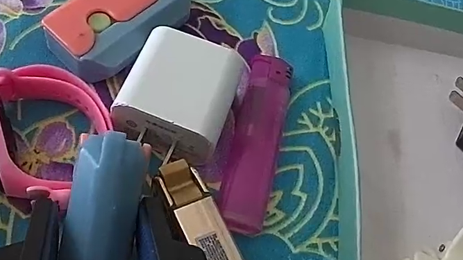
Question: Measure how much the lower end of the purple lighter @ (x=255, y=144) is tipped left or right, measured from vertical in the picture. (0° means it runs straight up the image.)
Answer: 12 degrees left

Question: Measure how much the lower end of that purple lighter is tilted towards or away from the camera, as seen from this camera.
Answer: 33 degrees towards

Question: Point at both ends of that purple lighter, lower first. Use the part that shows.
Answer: (x=234, y=230) and (x=272, y=56)

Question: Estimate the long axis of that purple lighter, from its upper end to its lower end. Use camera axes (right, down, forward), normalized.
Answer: [-0.21, 0.81, -0.54]

